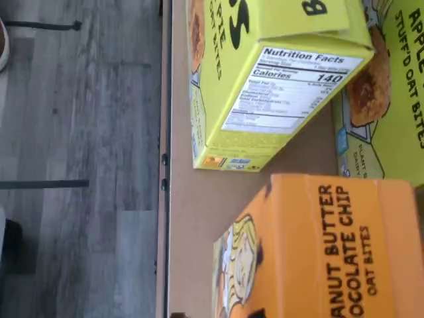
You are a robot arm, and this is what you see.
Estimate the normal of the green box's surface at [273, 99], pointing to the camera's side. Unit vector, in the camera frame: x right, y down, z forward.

[0.00, 0.94, -0.35]

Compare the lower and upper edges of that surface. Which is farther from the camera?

lower

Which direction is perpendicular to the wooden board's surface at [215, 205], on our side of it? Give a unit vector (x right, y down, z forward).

[0.10, -0.35, -0.93]

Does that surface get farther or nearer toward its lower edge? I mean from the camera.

nearer

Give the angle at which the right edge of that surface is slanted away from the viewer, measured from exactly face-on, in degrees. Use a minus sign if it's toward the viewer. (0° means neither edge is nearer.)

6

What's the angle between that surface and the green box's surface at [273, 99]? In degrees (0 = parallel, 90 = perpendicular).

90 deg

